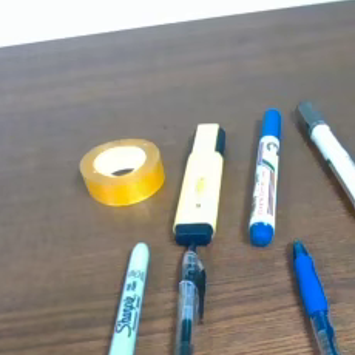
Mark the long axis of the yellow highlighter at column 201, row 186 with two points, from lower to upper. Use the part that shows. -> column 191, row 247 and column 212, row 123
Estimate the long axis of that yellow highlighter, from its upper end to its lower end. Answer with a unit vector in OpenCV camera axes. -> x=-0.15, y=0.63, z=-0.76
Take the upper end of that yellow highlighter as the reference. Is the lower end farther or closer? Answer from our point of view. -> Closer
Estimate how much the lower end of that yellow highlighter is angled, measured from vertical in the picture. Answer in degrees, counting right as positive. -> -9
